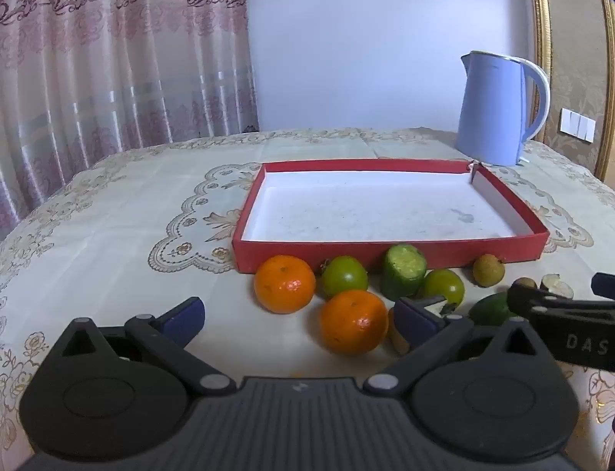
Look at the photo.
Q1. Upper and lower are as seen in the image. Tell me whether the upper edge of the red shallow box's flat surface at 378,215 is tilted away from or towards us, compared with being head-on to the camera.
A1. away

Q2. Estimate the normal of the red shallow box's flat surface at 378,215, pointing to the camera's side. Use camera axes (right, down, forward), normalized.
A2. (-0.03, -0.81, -0.59)

